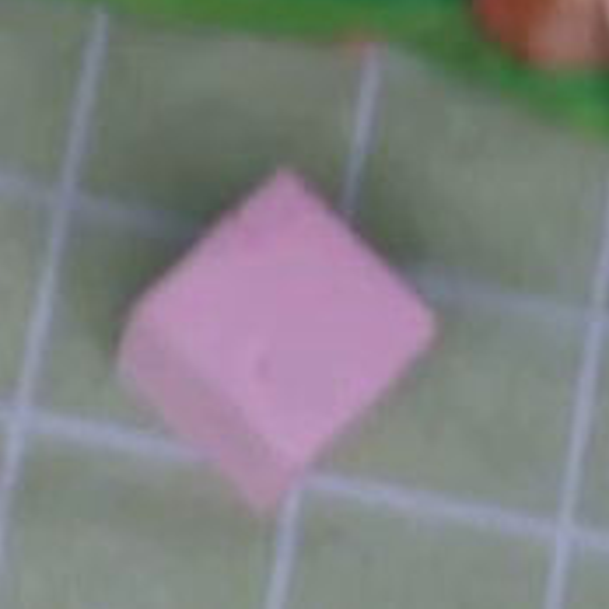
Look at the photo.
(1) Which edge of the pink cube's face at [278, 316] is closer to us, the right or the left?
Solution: left
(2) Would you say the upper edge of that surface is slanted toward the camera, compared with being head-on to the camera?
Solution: nope
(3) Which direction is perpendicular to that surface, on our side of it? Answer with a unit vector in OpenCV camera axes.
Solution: [0.17, -0.32, -0.93]
